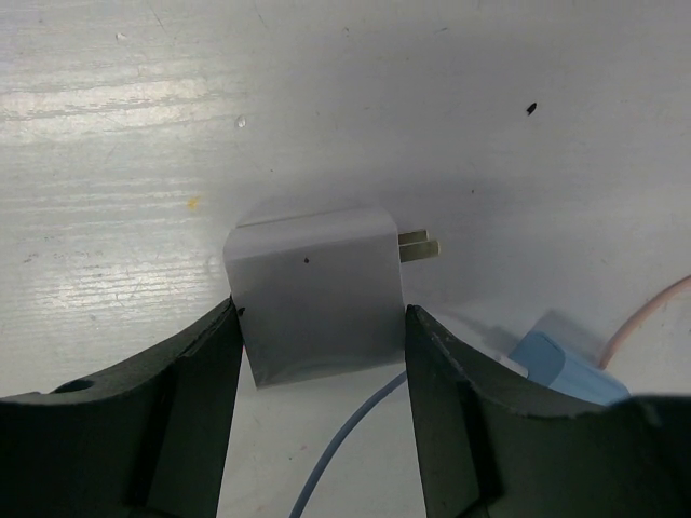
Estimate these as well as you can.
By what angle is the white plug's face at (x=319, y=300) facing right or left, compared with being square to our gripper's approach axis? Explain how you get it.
Normal (right, down, forward): x=0.14, y=0.31, z=-0.94
Fingers: x=0.01, y=-0.77, z=0.64
Result: 10° right

